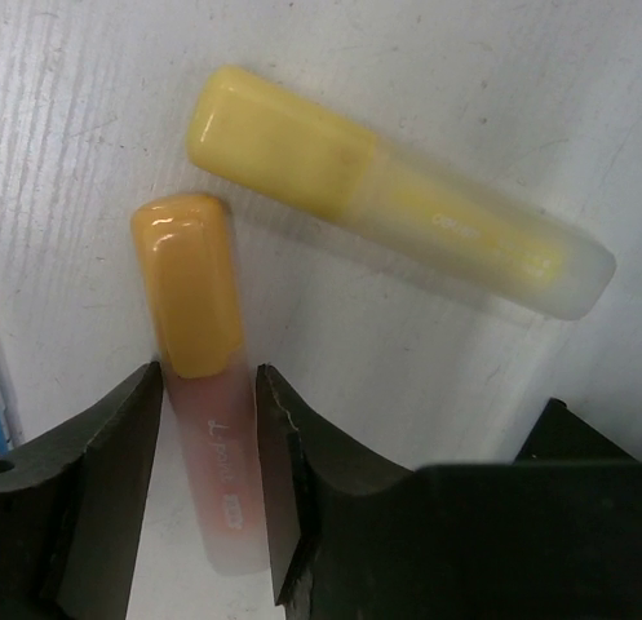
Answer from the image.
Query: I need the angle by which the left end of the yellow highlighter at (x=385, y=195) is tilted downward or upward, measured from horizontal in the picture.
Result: Up by 24 deg
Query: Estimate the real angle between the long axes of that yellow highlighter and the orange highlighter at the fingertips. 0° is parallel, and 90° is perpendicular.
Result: 59 deg
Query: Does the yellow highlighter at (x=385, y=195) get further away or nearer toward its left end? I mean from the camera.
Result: Nearer
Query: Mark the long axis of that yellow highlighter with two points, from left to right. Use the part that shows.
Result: (x=195, y=110) and (x=600, y=294)
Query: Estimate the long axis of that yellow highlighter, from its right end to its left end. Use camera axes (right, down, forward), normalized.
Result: [-0.87, -0.34, -0.37]
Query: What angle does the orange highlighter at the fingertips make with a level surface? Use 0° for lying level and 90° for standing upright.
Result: 6 deg
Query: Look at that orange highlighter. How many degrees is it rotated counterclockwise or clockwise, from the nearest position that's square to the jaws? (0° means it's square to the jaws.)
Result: CCW by 9 deg
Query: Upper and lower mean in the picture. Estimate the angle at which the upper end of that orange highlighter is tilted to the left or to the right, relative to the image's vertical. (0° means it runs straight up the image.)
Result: Left by 10 deg
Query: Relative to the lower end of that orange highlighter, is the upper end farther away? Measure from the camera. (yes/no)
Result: No
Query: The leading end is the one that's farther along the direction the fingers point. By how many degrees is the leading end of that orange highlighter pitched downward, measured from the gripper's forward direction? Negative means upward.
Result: -64
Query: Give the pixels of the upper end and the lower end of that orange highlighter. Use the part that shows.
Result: (x=174, y=195) and (x=243, y=574)
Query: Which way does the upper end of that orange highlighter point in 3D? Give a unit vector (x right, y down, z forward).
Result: [-0.06, -0.90, -0.43]
